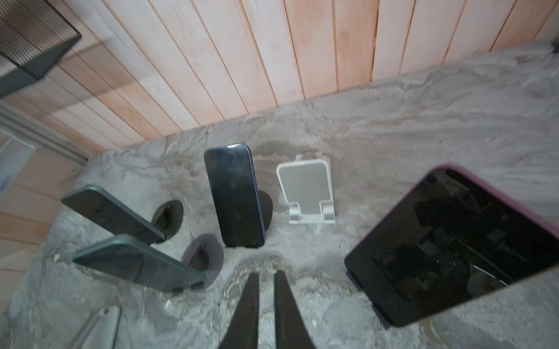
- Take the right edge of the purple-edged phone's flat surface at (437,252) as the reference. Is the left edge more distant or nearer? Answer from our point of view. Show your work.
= Normal (right, down, forward): [-0.79, 0.22, -0.56]
Result: More distant
